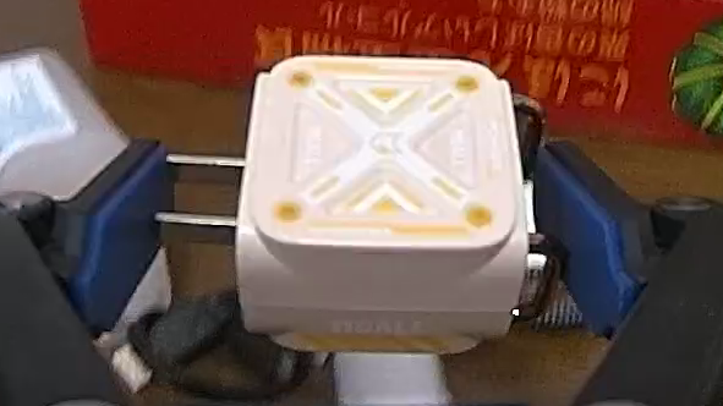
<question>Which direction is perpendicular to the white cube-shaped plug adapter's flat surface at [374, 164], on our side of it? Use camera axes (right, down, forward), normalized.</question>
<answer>(0.02, -0.64, -0.77)</answer>
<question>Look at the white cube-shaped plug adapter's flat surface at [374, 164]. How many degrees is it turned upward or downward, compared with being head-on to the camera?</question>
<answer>Upward by 42°.</answer>
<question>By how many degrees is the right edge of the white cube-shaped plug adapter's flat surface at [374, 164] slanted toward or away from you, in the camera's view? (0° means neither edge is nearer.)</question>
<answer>Away from me by 2°.</answer>
